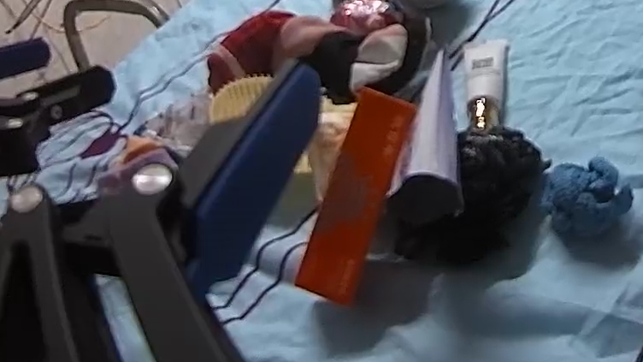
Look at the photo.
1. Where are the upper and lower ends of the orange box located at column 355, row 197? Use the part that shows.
column 393, row 96 and column 321, row 296
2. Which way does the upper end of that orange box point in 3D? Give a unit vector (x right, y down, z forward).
x=0.38, y=-0.93, z=0.00
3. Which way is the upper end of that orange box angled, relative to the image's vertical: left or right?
Right
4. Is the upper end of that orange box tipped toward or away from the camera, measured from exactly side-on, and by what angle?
0°
